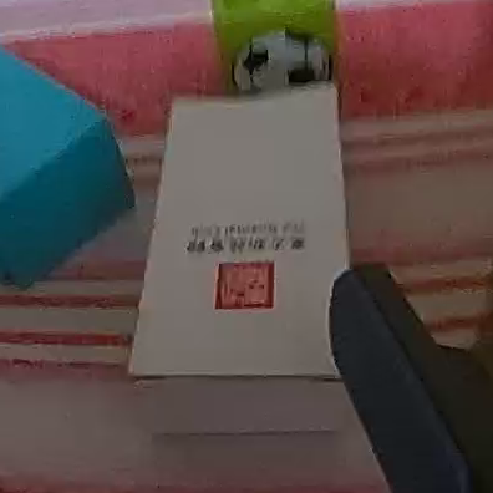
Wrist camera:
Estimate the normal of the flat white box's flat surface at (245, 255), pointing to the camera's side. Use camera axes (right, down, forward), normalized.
[-0.10, -0.60, -0.80]

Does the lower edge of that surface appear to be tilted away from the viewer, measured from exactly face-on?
No

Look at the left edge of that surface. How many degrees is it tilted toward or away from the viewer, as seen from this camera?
Away from the viewer by 7°

